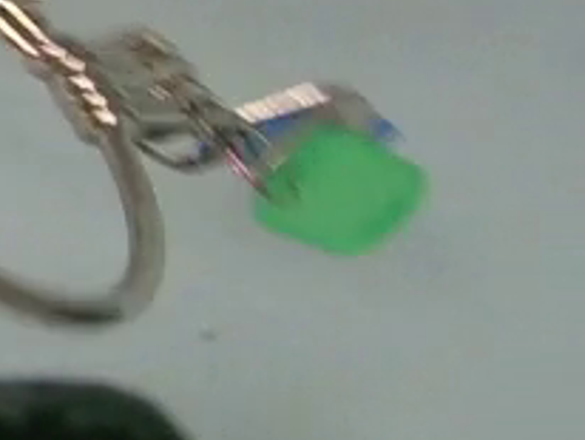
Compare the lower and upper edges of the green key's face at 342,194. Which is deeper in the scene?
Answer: lower
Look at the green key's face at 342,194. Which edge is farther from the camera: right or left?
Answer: left
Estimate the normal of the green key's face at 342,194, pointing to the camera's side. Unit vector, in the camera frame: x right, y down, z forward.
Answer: [-0.34, 0.23, -0.91]
